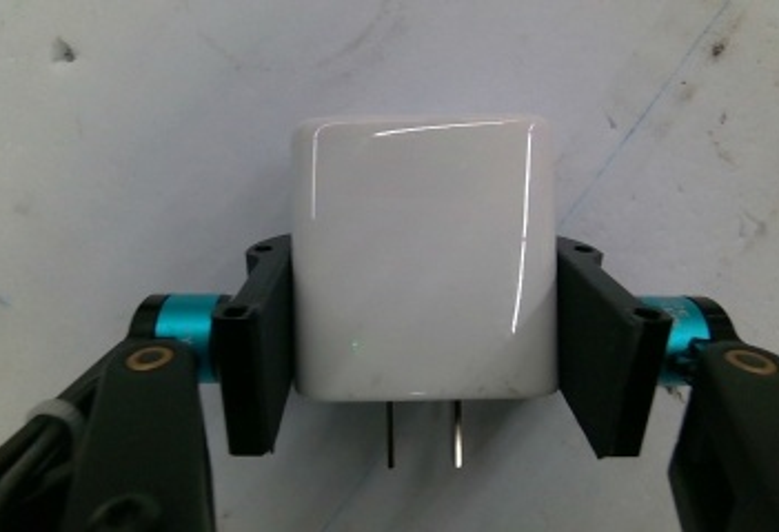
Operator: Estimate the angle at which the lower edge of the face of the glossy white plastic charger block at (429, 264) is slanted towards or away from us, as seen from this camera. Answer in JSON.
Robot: {"direction": "away", "degrees": 2}
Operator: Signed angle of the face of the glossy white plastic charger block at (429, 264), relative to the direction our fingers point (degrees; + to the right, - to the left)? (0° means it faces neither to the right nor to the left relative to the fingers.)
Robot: -1
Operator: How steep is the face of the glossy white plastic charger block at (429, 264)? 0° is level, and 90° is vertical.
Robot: 4 deg
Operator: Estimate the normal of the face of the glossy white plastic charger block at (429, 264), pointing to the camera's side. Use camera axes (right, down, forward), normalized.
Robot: (0.01, 0.03, -1.00)
